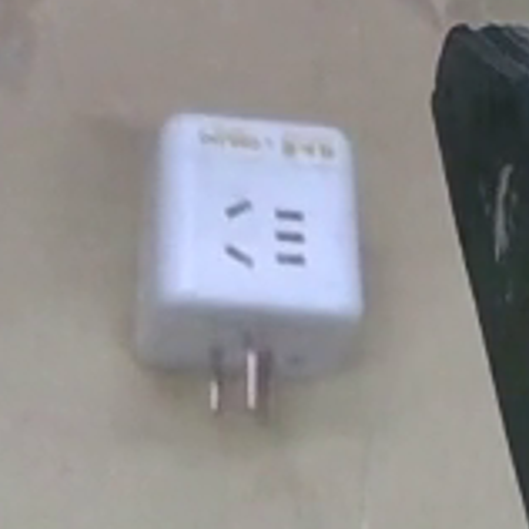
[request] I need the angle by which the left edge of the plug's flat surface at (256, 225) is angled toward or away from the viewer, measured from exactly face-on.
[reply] 10° toward
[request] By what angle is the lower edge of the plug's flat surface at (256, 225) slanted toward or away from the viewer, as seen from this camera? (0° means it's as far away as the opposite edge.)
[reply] 22° toward
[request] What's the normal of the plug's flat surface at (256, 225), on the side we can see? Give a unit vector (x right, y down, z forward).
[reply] x=0.17, y=-0.34, z=-0.92
